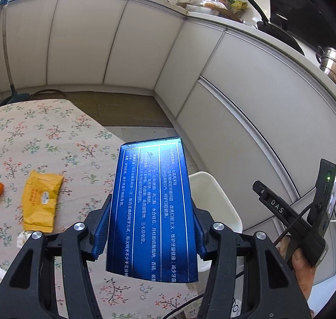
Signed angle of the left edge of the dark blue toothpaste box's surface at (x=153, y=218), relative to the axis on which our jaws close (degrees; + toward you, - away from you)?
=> -14
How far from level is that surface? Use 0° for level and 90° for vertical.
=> 33 degrees
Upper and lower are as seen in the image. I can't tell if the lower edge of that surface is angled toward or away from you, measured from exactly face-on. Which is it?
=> toward me
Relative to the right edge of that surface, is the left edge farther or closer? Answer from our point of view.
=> farther
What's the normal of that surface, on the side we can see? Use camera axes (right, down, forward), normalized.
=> (-0.13, -0.60, -0.79)
